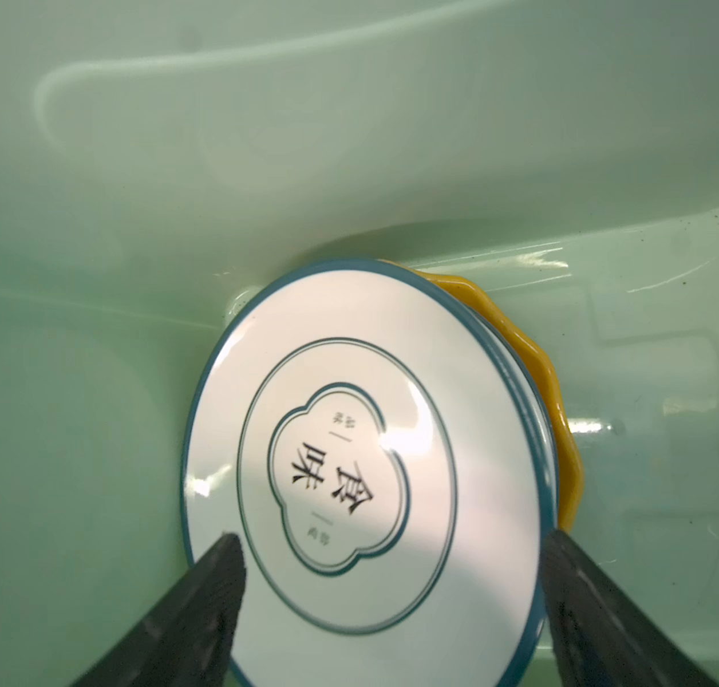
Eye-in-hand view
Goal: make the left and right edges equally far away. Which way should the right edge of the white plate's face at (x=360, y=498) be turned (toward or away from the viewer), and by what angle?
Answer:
turn it away from the viewer by 28°
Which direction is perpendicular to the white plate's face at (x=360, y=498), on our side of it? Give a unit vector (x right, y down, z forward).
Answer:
x=-0.46, y=-0.07, z=-0.89
